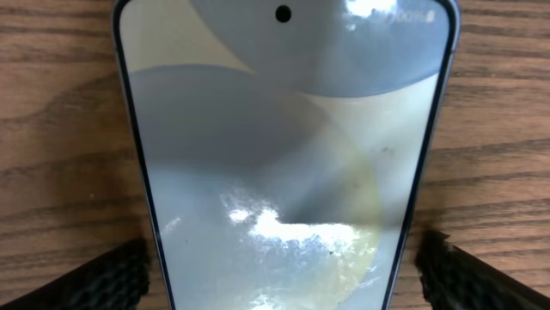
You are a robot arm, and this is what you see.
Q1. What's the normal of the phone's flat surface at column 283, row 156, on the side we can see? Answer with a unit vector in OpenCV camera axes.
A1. x=-0.01, y=0.39, z=-0.92

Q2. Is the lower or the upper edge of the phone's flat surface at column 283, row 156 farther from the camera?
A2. Lower

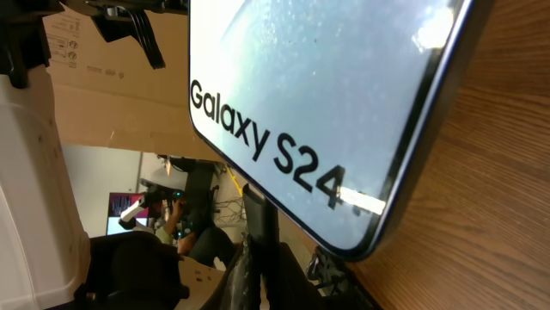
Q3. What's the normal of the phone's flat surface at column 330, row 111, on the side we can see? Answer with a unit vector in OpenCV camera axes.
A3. x=-0.76, y=0.15, z=-0.64

